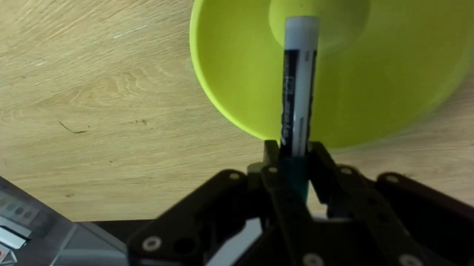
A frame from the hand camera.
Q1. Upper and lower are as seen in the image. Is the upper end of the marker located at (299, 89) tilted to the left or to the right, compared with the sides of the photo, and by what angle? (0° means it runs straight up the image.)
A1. 5 degrees right.

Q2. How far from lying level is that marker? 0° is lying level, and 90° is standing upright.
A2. 29 degrees.

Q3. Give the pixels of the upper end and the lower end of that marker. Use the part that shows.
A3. (305, 16) and (293, 157)

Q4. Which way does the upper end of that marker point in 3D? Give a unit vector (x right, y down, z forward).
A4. x=0.02, y=-0.96, z=-0.29

